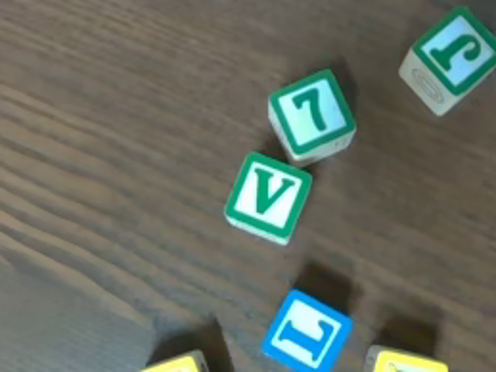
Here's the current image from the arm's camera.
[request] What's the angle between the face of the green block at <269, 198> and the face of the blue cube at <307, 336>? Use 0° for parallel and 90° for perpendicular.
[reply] 1°
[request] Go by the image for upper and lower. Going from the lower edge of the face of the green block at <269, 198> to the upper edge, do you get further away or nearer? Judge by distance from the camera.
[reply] further away
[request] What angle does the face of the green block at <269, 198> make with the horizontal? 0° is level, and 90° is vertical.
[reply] 0°
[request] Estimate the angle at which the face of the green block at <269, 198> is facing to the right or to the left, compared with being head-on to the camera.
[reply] left by 1°
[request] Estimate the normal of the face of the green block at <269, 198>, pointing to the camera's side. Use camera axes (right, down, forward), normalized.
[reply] (-0.05, -0.17, -0.98)
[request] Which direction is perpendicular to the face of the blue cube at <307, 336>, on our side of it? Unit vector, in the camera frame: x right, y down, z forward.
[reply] (-0.05, -0.17, -0.98)
